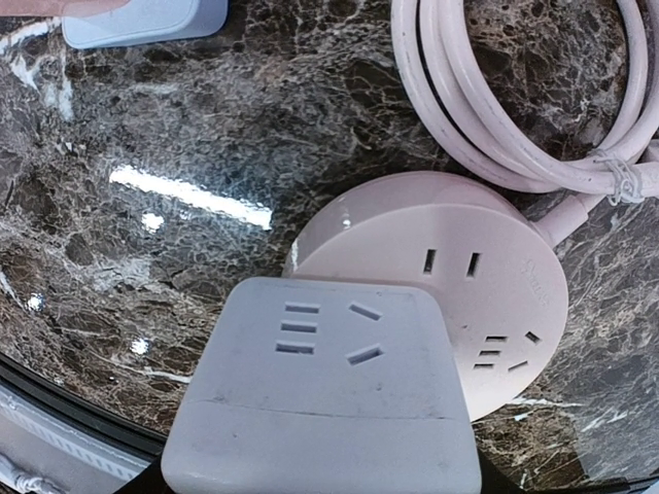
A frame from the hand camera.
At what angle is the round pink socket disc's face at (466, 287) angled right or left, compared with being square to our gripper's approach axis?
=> 4 degrees left
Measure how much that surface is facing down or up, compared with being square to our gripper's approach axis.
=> 2 degrees down
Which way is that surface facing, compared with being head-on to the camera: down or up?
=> down
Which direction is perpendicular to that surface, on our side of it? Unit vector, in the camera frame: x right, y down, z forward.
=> x=-0.05, y=0.46, z=-0.89
